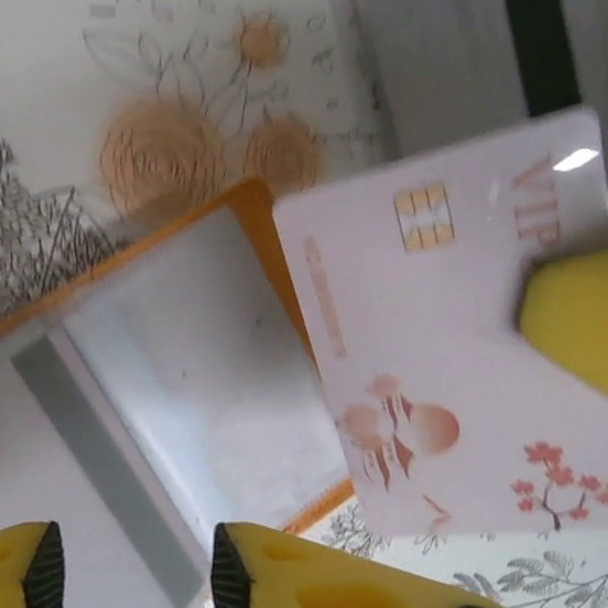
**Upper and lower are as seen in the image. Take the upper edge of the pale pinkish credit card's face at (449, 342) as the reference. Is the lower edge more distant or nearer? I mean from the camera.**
More distant.

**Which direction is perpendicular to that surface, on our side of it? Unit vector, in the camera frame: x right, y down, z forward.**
x=-0.08, y=0.37, z=-0.93

